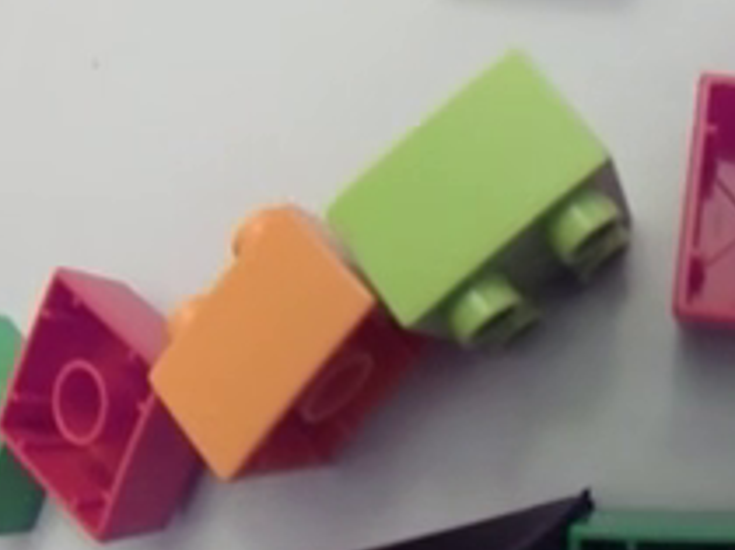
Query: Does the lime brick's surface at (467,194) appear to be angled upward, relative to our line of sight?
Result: yes
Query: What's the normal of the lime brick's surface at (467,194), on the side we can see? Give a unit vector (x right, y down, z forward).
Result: (-0.39, -0.15, -0.91)
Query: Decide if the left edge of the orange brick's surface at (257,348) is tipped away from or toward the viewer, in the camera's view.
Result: away
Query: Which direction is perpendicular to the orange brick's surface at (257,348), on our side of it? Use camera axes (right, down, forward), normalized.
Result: (-0.38, -0.15, -0.91)
